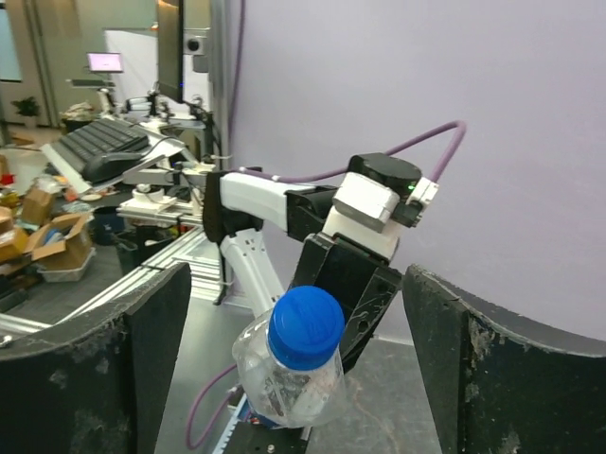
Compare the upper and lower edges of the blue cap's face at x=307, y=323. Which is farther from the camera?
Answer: the upper edge
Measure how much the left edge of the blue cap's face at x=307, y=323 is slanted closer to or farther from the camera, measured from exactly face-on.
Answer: farther from the camera by 1 deg
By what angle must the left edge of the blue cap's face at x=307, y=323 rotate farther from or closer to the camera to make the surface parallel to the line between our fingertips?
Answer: turn it closer to the camera by 2 deg
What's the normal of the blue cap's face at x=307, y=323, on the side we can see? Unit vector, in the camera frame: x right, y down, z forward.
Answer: (-0.02, -0.56, -0.83)
